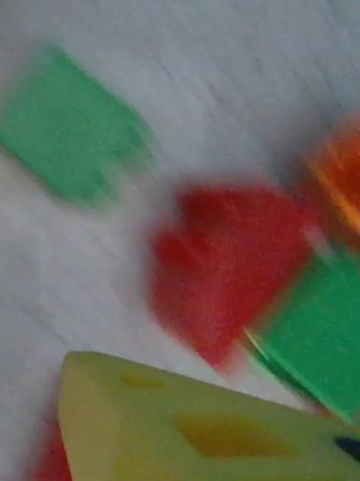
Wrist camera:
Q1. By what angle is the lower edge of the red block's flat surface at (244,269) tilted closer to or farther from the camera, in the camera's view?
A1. farther by 6 degrees

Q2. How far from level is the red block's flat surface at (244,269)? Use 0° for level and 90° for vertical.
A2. 5 degrees

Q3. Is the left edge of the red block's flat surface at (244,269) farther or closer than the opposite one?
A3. closer

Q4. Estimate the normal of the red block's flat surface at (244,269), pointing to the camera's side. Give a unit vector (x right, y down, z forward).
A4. (0.28, 0.05, -0.96)

